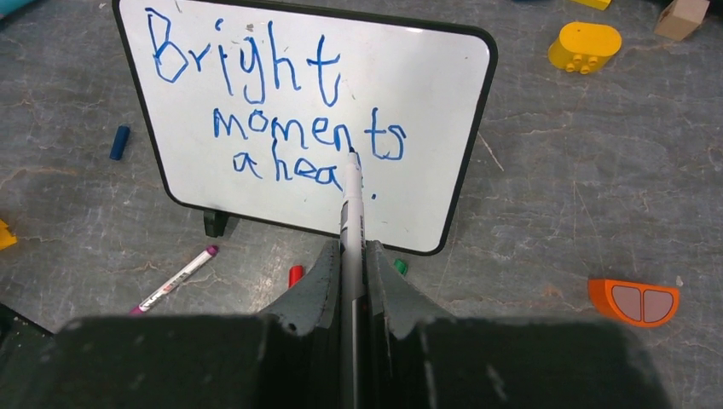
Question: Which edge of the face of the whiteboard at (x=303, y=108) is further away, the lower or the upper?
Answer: lower

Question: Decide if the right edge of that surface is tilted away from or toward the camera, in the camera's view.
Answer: toward

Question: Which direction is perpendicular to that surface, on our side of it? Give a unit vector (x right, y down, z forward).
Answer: (-0.22, 0.57, -0.79)

